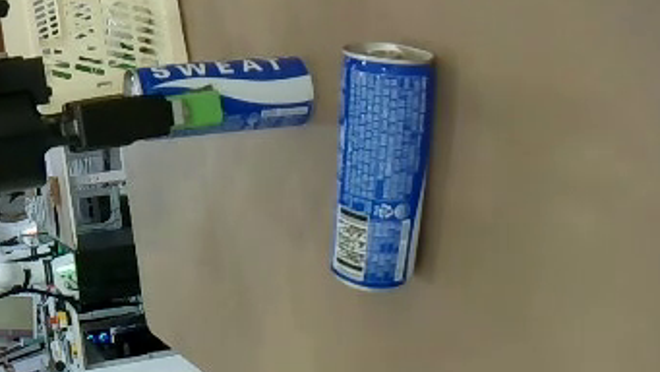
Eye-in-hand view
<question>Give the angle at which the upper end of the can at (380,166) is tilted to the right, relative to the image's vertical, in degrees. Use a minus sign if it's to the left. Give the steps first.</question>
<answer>Ends: upper (385,42); lower (368,289)
Result: 4</answer>
